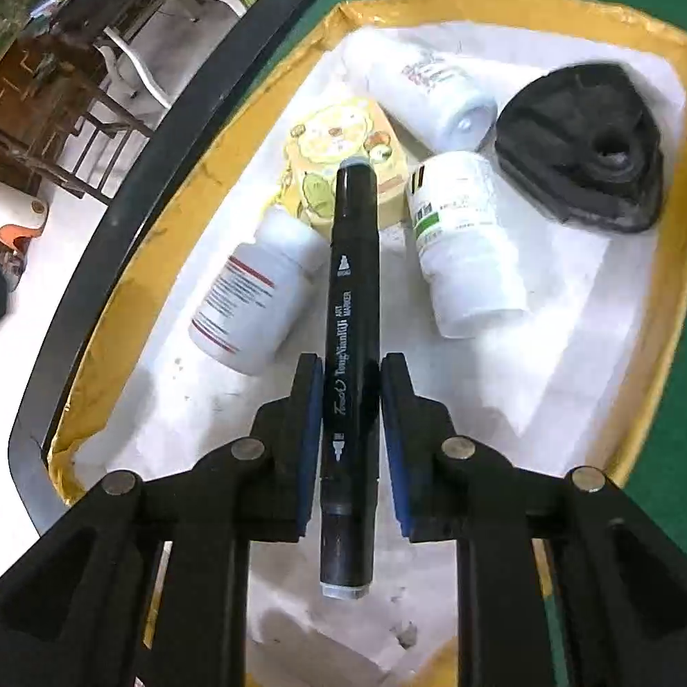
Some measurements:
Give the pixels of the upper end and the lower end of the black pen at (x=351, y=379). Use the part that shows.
(x=355, y=156) and (x=346, y=598)
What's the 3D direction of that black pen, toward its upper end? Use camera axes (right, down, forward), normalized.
x=0.03, y=-0.96, z=0.29
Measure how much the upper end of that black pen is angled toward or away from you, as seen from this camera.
16 degrees away
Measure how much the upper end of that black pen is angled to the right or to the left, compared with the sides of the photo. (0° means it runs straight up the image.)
1 degree right
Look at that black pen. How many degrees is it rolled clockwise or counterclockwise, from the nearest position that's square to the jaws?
2 degrees CW
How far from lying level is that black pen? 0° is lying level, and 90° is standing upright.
5 degrees
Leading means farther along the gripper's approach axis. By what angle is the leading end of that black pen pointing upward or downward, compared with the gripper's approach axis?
46 degrees up
